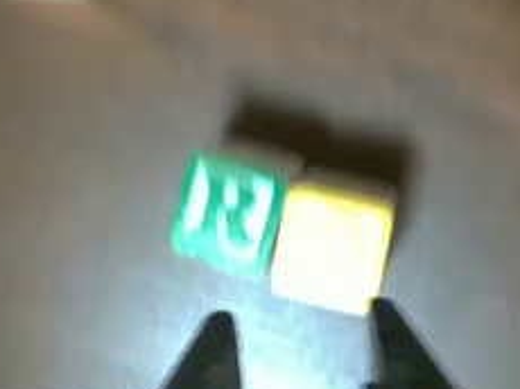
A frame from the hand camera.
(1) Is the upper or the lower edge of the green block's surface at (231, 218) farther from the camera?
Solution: Lower.
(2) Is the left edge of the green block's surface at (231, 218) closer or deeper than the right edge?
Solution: Deeper.
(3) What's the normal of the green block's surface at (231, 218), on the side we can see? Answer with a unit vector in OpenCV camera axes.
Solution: [-0.22, 0.16, -0.96]
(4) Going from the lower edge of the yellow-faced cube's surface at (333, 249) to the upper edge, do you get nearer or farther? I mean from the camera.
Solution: Nearer.
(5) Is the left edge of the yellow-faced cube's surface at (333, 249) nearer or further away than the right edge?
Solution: Further away.
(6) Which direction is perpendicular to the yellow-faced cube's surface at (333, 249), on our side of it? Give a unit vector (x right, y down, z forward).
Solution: [-0.24, 0.17, -0.95]
